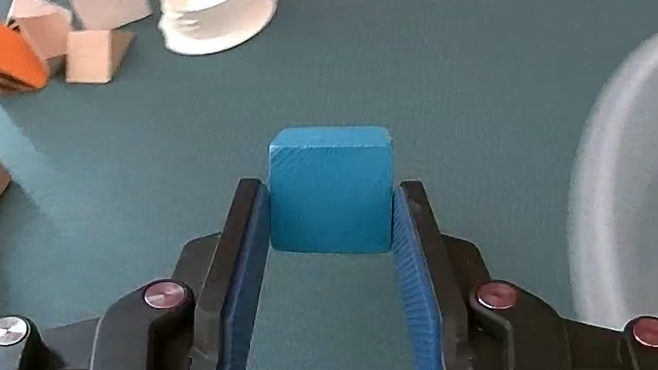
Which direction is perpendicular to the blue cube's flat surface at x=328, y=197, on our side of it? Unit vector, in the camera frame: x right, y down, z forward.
[-0.11, 0.26, -0.96]
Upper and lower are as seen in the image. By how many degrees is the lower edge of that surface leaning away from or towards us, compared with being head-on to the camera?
Away from us by 16 degrees.
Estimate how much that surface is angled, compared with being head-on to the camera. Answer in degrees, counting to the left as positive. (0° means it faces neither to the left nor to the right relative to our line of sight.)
7
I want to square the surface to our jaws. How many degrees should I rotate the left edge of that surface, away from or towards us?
Turn it towards us by 7 degrees.
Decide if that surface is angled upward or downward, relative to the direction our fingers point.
Upward.
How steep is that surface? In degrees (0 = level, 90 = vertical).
48 degrees.
